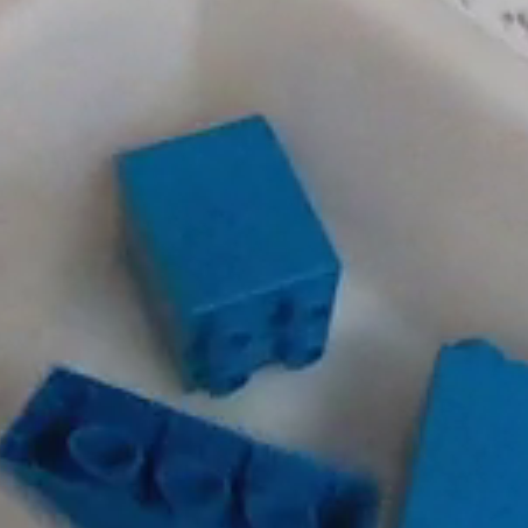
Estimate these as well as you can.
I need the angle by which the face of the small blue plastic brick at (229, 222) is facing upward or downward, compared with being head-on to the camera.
Up by 34 degrees
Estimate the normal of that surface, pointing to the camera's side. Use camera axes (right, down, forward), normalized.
(0.06, -0.53, -0.84)
